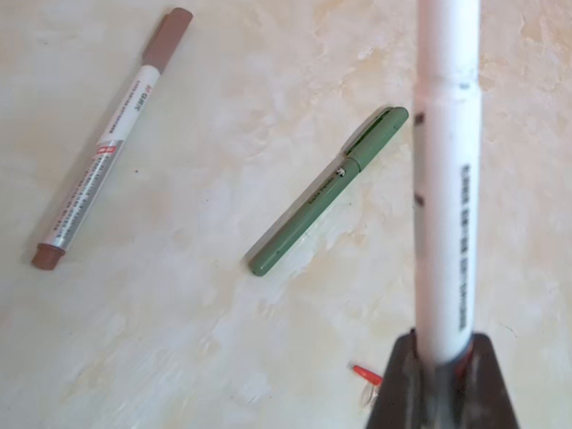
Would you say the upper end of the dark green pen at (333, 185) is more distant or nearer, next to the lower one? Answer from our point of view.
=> more distant
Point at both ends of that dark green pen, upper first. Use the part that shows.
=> (403, 106) and (254, 273)
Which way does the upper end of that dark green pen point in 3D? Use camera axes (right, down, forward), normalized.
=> (0.65, -0.66, 0.38)
